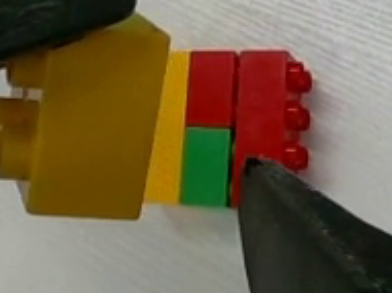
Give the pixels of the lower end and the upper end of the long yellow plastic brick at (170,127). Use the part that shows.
(161,204) and (180,51)

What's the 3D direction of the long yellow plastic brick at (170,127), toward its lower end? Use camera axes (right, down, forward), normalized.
(-0.12, 0.99, -0.11)

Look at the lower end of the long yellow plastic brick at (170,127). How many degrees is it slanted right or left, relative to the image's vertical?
7° left

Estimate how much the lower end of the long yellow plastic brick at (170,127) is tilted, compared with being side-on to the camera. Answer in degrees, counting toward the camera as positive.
7

